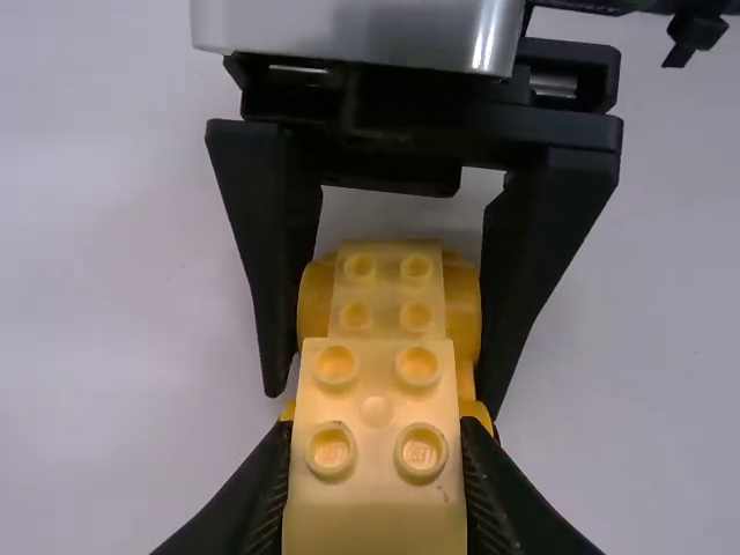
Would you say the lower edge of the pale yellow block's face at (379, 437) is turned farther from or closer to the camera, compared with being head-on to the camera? closer
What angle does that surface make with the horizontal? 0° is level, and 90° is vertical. 2°
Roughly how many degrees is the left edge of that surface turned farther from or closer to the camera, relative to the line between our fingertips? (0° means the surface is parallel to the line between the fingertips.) 0°
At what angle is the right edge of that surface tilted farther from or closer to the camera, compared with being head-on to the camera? 0°
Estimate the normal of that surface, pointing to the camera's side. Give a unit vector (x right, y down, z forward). [-0.02, -0.57, -0.82]
